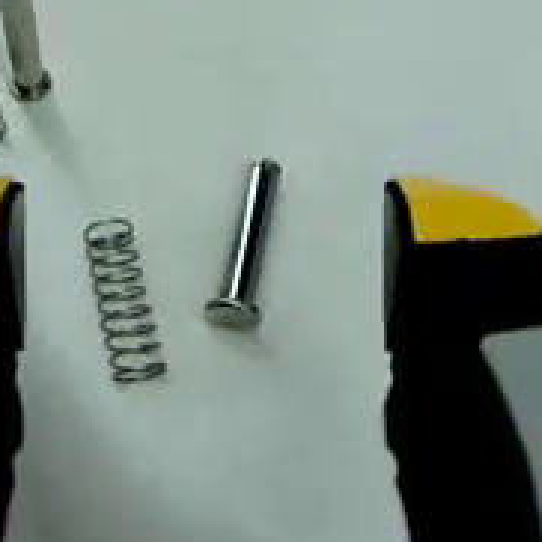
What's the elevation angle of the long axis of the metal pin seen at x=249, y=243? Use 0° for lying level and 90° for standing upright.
6 deg
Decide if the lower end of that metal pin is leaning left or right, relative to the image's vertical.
left
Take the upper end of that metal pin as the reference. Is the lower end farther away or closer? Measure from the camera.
closer
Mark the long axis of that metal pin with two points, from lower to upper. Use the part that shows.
x=230, y=327 and x=266, y=158
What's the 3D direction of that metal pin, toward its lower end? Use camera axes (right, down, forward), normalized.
x=-0.14, y=0.86, z=-0.50
